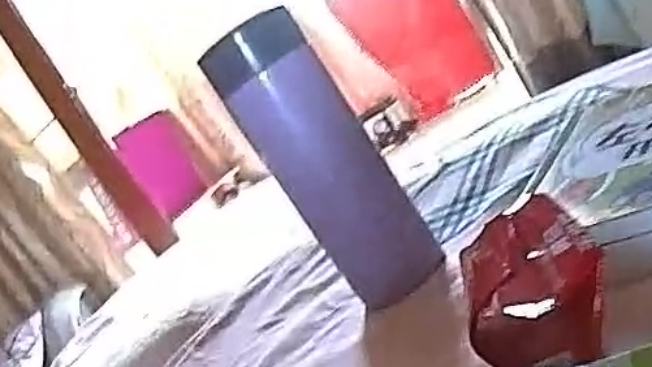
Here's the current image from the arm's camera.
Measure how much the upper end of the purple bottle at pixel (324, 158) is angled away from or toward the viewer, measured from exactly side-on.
Toward the viewer by 6 deg

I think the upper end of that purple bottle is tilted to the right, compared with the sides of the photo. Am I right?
No

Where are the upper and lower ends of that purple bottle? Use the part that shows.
(240, 25) and (411, 291)

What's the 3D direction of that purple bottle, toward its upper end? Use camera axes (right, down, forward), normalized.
(-0.55, -0.82, -0.12)

